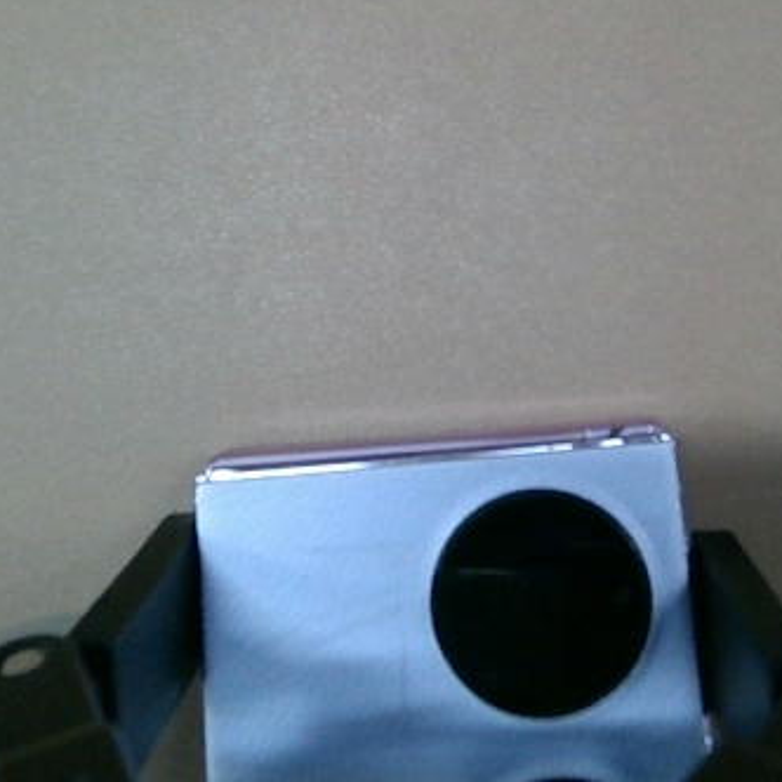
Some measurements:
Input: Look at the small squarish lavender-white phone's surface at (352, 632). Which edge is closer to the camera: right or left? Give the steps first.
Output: Normal (right, down, forward): x=-0.16, y=0.09, z=-0.98
Result: right
